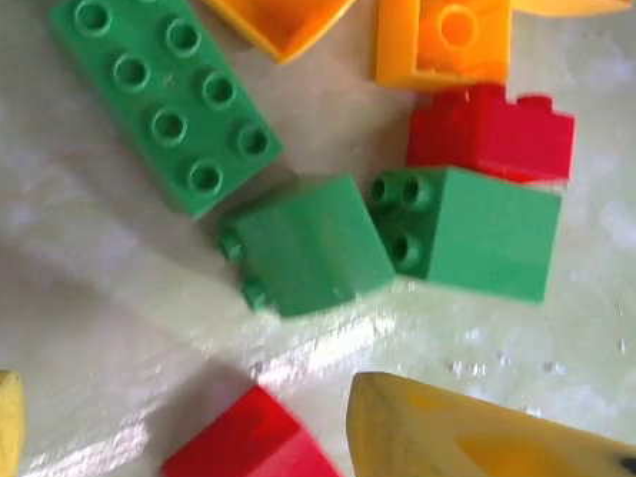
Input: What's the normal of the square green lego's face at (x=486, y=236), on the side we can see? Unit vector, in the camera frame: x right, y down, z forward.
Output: x=0.43, y=0.10, z=-0.90
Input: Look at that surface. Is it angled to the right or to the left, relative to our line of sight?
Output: Right
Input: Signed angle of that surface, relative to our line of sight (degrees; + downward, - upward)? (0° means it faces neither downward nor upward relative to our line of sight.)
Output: 6
